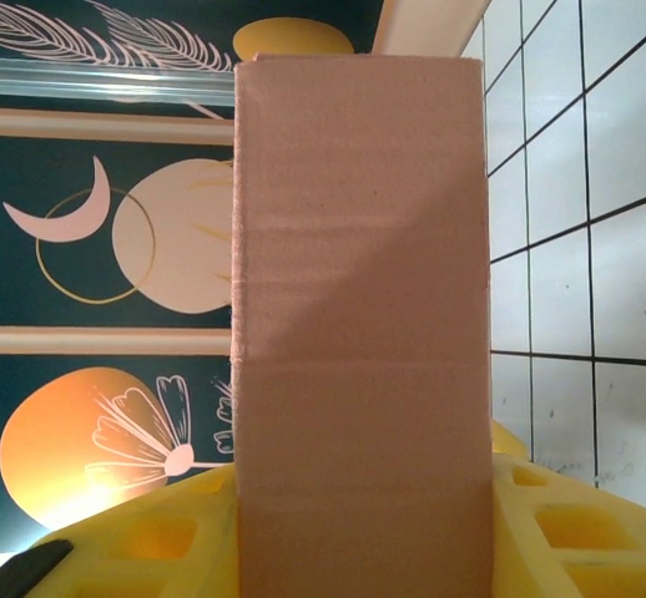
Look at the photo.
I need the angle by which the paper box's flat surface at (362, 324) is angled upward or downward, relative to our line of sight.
0 deg
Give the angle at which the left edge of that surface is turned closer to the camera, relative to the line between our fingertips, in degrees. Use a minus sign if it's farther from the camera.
0
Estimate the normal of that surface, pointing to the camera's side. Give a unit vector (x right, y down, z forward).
[-0.08, -0.05, -1.00]
